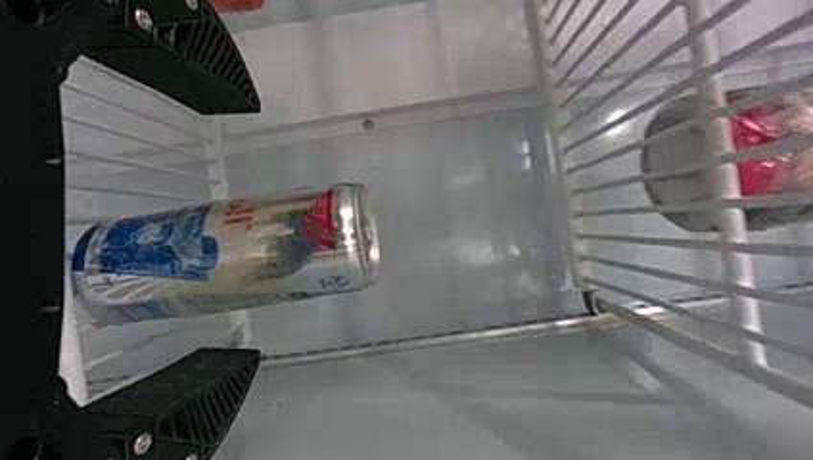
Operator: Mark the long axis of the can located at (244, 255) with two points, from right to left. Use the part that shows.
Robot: (377, 231) and (73, 285)
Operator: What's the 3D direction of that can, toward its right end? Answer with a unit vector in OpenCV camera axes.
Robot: [0.98, -0.17, -0.05]
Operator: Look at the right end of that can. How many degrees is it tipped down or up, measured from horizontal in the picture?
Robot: 10 degrees up
